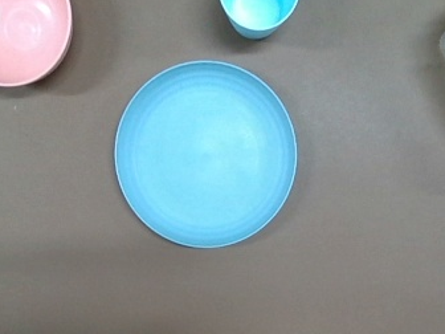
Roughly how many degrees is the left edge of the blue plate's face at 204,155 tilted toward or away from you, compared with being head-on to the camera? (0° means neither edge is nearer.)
3 degrees away.
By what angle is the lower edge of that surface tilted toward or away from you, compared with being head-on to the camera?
3 degrees toward.
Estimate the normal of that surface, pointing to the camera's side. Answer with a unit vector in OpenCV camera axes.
x=-0.02, y=-0.02, z=-1.00
